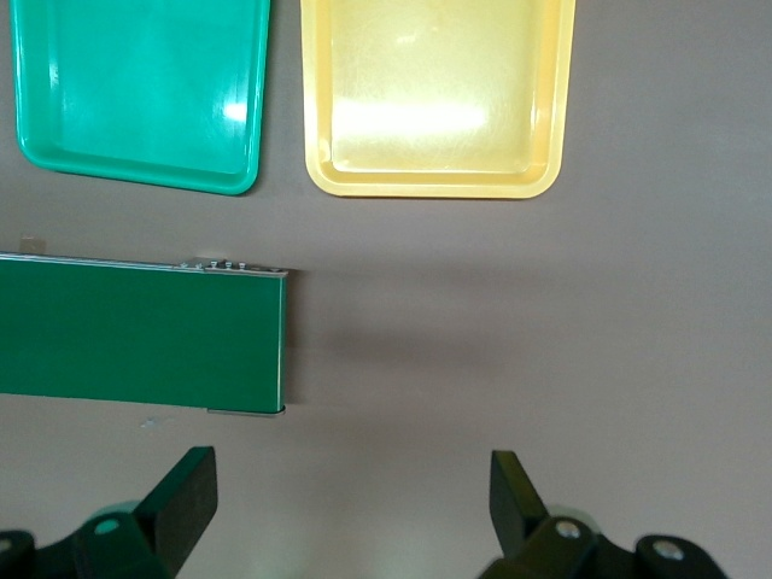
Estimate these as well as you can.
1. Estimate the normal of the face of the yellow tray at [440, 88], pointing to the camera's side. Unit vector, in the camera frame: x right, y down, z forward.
x=-0.02, y=0.24, z=-0.97
